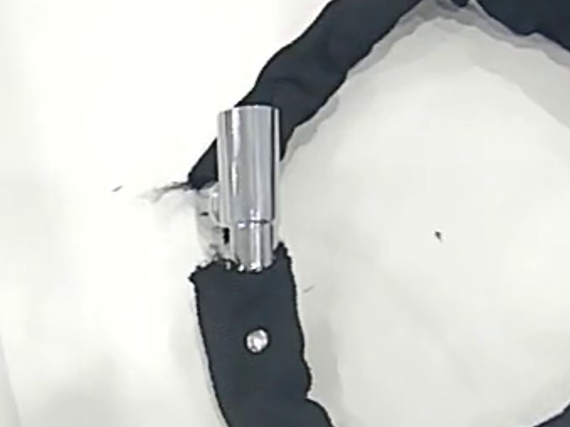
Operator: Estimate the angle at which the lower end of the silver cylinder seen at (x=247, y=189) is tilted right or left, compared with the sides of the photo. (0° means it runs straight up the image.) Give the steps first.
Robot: Ends: lower (x=246, y=270); upper (x=247, y=106)
Result: 0°.
